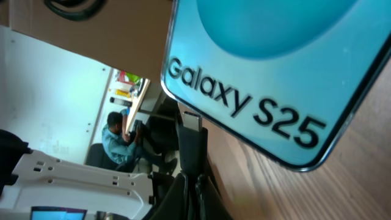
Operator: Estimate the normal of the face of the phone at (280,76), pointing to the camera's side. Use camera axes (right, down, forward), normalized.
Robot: [-0.63, 0.07, -0.78]
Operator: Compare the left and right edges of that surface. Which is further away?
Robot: Left.
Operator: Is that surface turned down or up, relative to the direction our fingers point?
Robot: Up.
